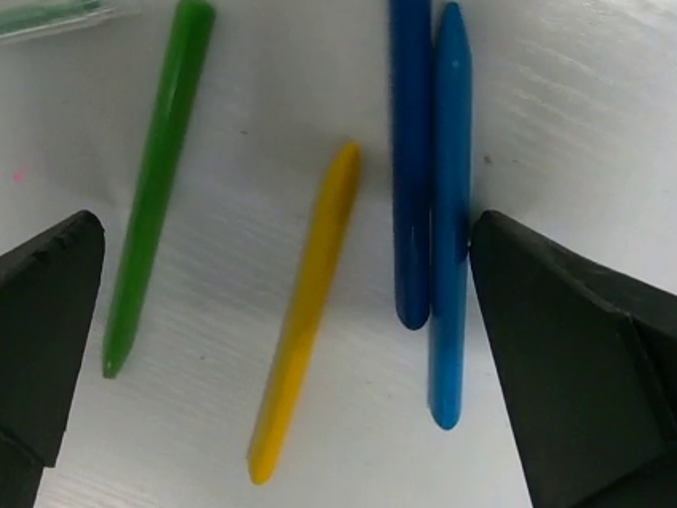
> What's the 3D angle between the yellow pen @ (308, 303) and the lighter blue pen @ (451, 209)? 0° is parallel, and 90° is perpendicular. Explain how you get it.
Ends: upper (352, 142); lower (258, 485)
Axis, lower to upper (right, down, forward): (0.23, -0.78, -0.59)
Other ends: upper (456, 3); lower (444, 429)
Other axis, lower to upper: (-0.05, -0.81, -0.59)
Result: 16 degrees
